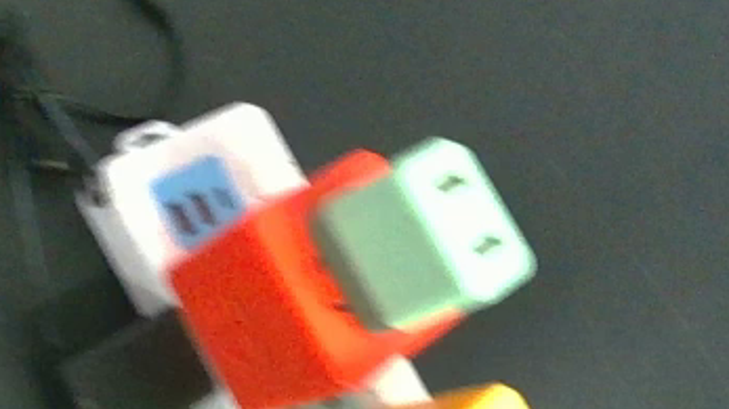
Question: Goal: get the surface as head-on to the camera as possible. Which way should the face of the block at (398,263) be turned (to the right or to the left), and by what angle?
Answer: turn it to the right by 40 degrees

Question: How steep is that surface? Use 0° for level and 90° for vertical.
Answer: 89 degrees

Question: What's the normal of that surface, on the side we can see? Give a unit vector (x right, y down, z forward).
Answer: (-0.62, 0.33, -0.71)

